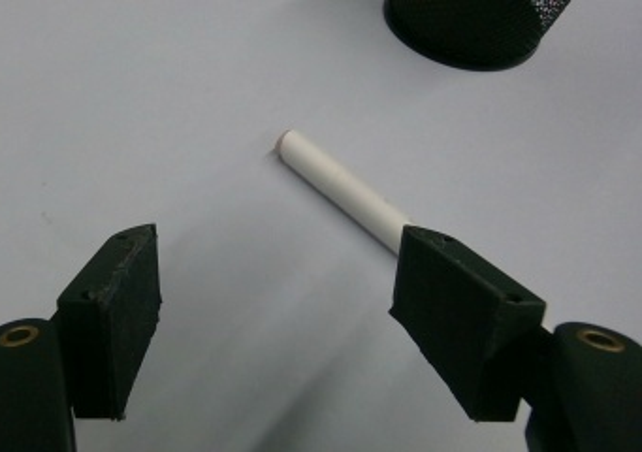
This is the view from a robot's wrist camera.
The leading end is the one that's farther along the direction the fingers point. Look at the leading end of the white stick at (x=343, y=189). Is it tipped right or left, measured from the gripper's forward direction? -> left
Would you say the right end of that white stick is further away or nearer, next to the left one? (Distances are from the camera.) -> nearer
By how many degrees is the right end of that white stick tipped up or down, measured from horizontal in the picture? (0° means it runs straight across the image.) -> 39 degrees down
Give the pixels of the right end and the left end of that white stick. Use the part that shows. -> (x=410, y=242) and (x=280, y=138)
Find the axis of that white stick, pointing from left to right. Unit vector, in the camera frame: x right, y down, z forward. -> x=0.73, y=0.64, z=-0.22
